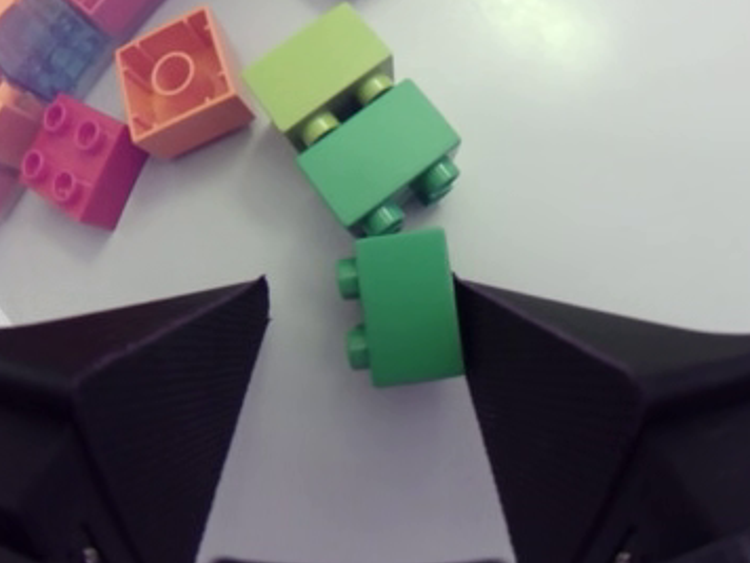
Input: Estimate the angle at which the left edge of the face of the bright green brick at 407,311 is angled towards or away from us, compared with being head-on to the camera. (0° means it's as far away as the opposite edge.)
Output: Towards by 4 deg
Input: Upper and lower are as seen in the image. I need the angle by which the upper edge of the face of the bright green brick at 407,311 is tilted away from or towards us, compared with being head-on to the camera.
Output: Towards by 8 deg
